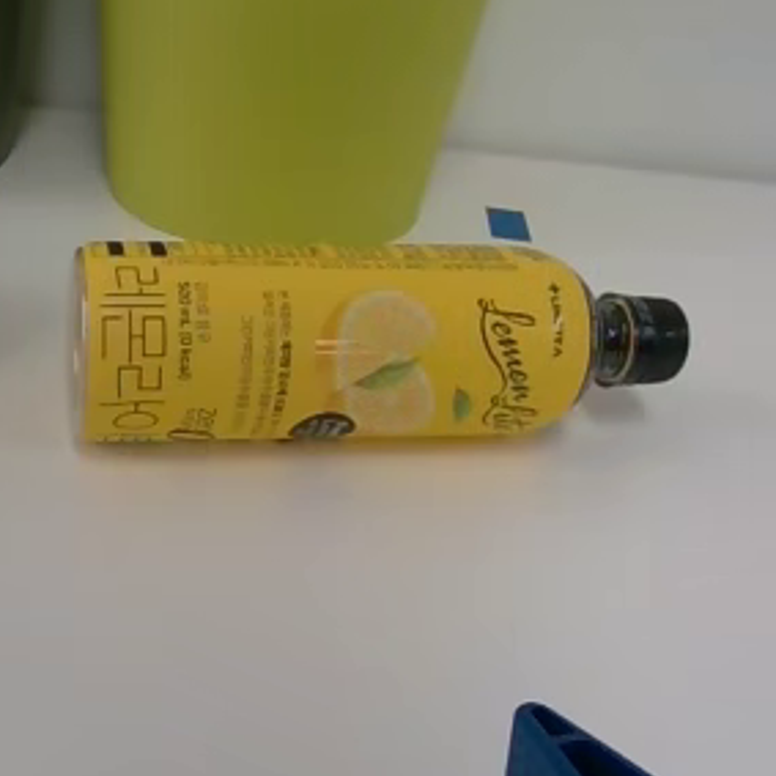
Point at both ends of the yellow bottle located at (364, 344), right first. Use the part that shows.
(687, 342) and (74, 346)
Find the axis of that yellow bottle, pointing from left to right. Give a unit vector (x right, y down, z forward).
[0.93, -0.01, 0.37]
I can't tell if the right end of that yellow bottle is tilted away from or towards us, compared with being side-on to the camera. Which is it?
Away from us
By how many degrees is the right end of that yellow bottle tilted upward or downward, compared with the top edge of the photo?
0 degrees
